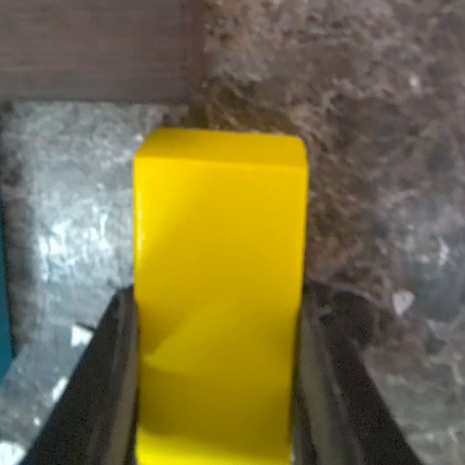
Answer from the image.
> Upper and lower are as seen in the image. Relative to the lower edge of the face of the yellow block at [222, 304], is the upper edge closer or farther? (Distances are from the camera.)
Closer.
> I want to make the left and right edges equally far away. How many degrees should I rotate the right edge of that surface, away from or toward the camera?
Turn it 5 degrees away from the camera.
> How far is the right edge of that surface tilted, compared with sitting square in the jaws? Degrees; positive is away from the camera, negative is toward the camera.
-5
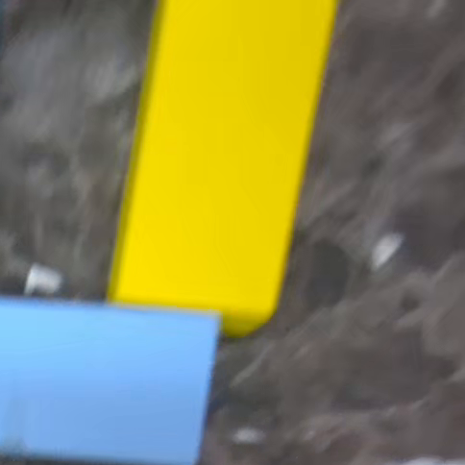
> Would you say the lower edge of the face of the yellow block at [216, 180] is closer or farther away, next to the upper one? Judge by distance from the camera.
Closer.
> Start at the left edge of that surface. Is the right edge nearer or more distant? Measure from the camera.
More distant.
